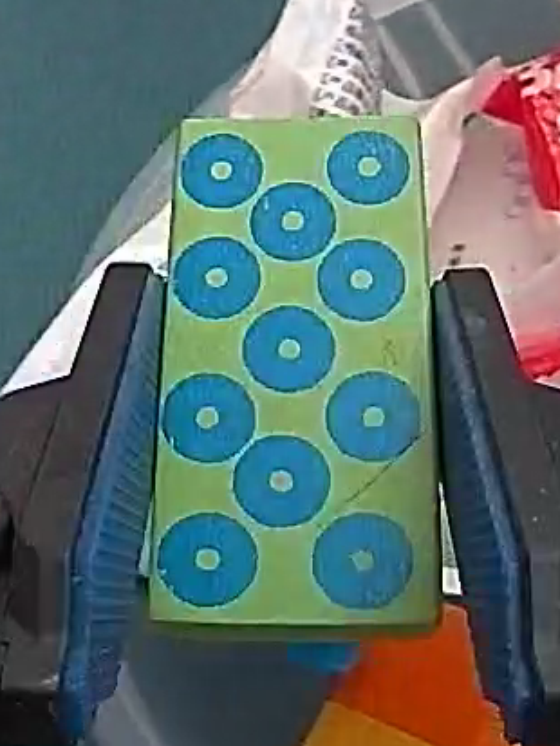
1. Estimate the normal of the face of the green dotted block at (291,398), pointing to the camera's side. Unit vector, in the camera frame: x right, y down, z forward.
(-0.07, -0.32, -0.94)
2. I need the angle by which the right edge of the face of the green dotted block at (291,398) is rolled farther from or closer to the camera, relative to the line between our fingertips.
4 deg closer
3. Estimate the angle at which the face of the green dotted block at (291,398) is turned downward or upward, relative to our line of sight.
18 deg up
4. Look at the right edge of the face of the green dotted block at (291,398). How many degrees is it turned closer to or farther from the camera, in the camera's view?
4 deg closer
